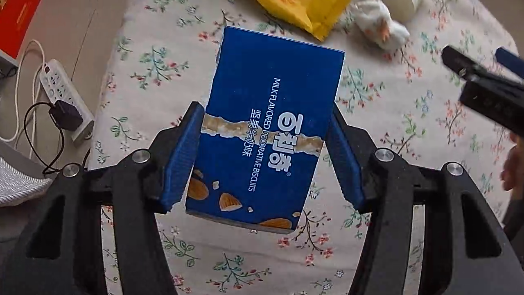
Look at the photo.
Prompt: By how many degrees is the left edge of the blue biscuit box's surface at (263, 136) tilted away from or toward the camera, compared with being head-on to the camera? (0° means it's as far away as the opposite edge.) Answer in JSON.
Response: {"direction": "toward", "degrees": 1}

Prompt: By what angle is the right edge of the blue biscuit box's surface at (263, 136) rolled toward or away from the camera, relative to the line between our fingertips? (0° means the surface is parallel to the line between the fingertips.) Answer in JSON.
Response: {"direction": "none", "degrees": 0}

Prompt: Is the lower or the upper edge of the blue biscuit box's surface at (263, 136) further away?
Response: lower

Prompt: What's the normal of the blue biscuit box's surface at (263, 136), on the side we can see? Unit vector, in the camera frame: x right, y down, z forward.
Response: x=0.01, y=0.23, z=-0.97

